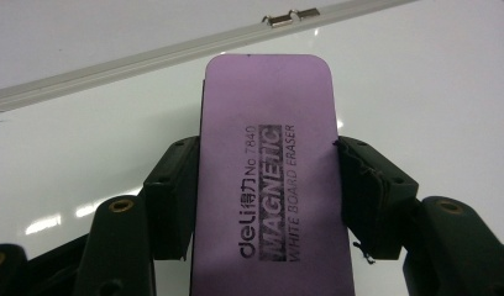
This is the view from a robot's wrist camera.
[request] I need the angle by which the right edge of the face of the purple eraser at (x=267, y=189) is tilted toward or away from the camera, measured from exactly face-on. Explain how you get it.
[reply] Normal (right, down, forward): [0.04, -0.33, -0.94]
Result: Away by 6°.
